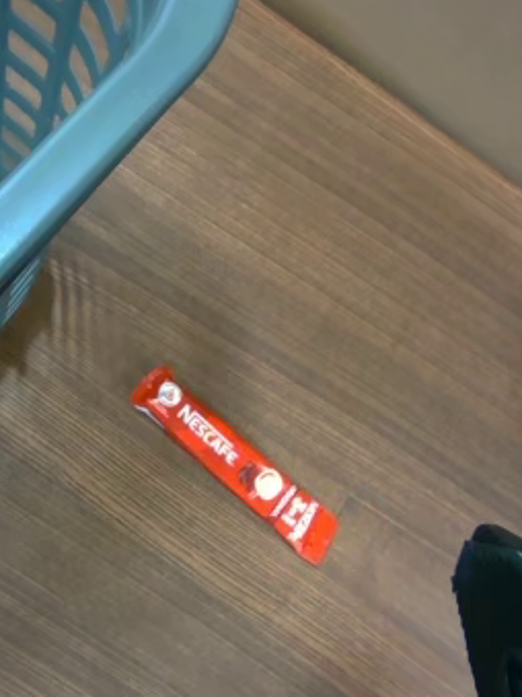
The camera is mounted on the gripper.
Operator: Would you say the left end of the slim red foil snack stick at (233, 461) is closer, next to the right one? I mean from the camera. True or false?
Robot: True
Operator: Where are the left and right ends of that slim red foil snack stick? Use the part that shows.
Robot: (144, 380) and (330, 549)
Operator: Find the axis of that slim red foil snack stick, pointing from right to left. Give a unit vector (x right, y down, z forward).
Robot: x=-0.73, y=-0.67, z=-0.11
